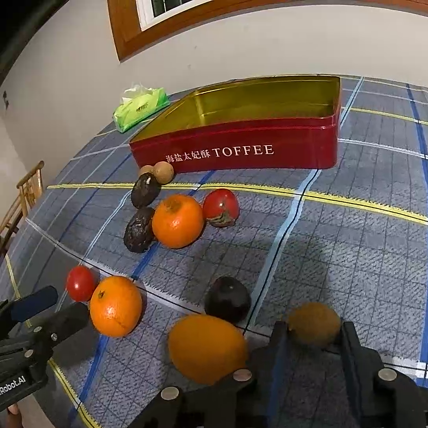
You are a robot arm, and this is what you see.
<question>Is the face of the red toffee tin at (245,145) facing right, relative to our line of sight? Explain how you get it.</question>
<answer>Normal (right, down, forward): [-0.36, 0.69, -0.63]
Result: No.</answer>
